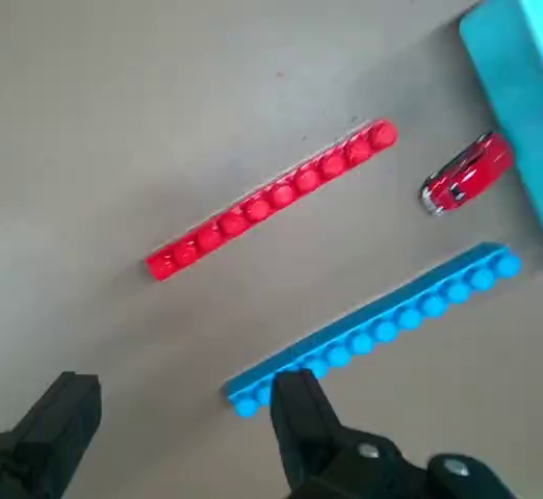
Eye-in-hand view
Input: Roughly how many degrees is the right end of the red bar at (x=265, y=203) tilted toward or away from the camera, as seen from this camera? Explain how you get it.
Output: Ends: right (x=394, y=125); left (x=150, y=272)
Axis, left to right (right, down, forward): (0.85, -0.52, 0.07)
Result: 7 degrees away
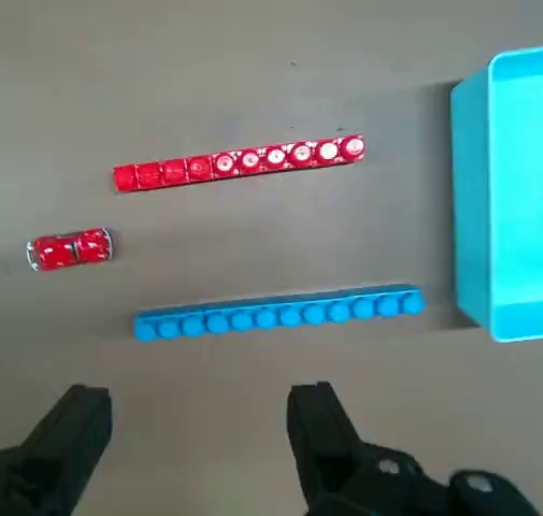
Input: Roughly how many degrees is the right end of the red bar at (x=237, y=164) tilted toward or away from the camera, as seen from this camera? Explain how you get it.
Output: Ends: right (x=364, y=147); left (x=113, y=181)
Axis, left to right (right, down, forward): (0.99, -0.13, 0.07)
Result: 1 degree away
